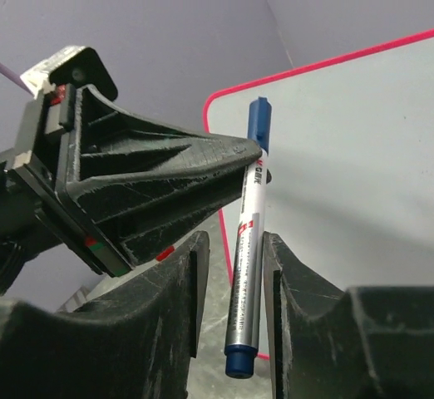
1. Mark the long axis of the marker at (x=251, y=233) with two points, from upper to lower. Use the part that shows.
(x=263, y=97) and (x=237, y=378)
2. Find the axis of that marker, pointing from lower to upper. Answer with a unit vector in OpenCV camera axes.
[0.14, -0.76, 0.64]
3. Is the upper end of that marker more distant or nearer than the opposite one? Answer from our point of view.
more distant
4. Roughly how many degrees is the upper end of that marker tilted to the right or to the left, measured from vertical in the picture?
5° to the right
